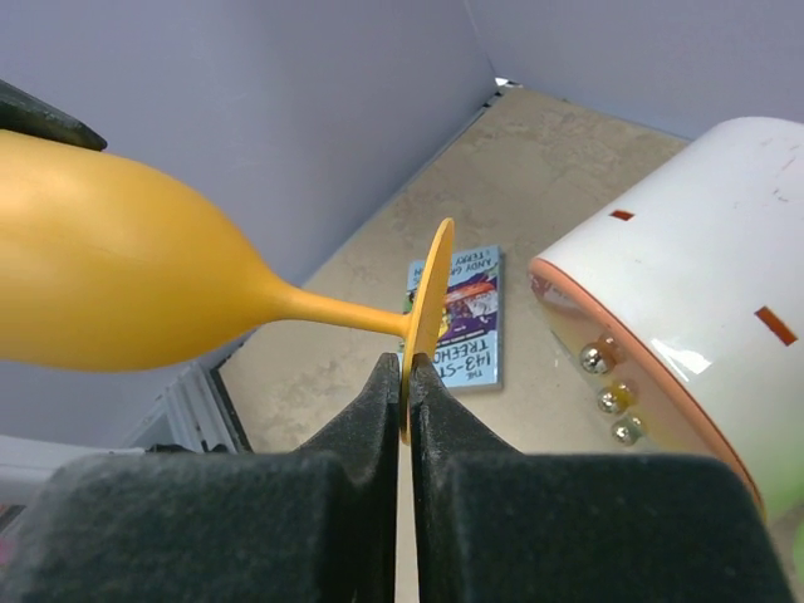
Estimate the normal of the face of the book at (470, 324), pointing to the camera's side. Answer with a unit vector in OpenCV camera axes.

[-0.45, -0.51, -0.74]

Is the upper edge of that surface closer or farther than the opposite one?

farther

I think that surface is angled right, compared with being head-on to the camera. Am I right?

no

